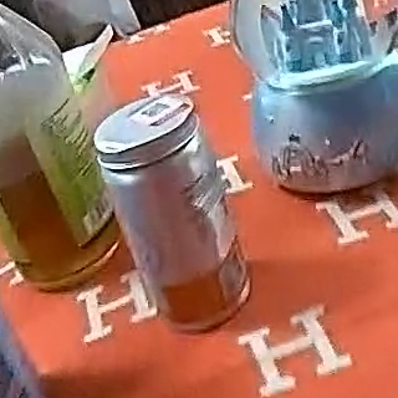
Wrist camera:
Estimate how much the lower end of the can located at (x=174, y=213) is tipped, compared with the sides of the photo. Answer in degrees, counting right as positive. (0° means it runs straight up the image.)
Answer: 19
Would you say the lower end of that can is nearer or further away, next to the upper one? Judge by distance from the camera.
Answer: Further away
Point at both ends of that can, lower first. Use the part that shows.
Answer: (x=214, y=327) and (x=138, y=100)
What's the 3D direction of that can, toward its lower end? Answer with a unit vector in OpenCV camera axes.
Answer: x=0.29, y=0.84, z=0.45
